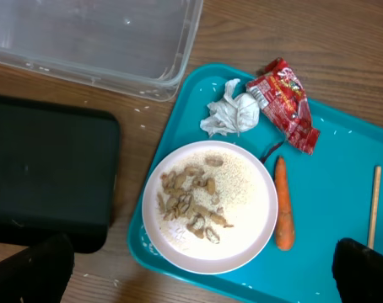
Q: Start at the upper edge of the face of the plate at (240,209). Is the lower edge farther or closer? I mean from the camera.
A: farther
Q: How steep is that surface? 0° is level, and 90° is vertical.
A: 3°
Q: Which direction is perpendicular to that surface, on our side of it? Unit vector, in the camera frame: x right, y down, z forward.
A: (-0.02, 0.08, -1.00)
